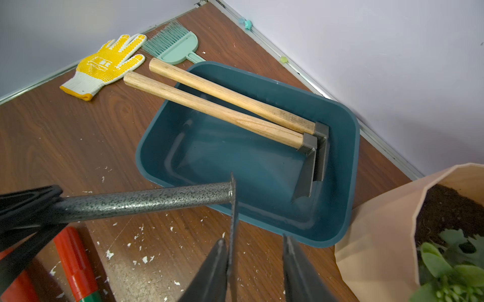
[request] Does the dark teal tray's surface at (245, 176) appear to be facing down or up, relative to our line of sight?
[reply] up
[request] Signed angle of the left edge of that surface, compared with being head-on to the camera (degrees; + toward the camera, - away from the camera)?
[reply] 1
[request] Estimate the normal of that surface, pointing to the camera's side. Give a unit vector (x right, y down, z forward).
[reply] x=0.00, y=-0.41, z=-0.91
